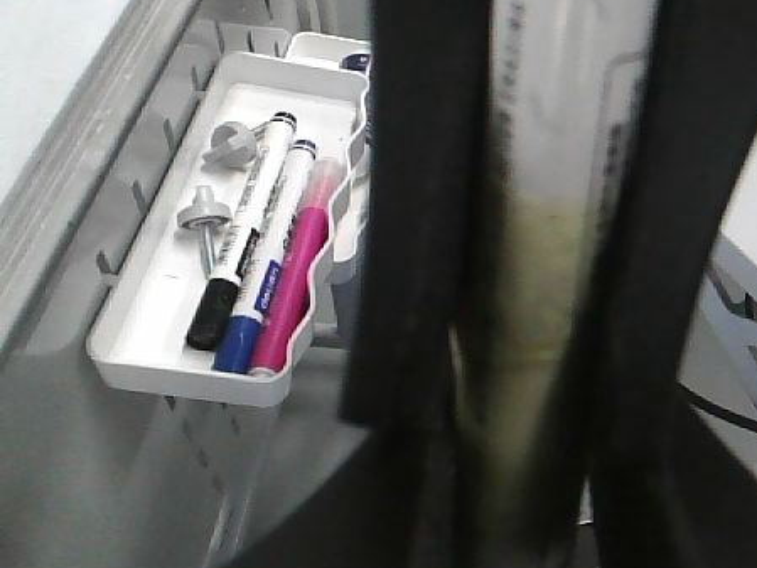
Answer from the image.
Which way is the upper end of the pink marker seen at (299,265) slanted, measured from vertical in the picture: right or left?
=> right
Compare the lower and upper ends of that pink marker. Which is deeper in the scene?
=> upper
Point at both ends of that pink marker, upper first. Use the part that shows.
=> (331,158) and (265,377)
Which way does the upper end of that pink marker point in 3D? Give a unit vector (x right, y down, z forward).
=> [0.16, -0.82, 0.55]
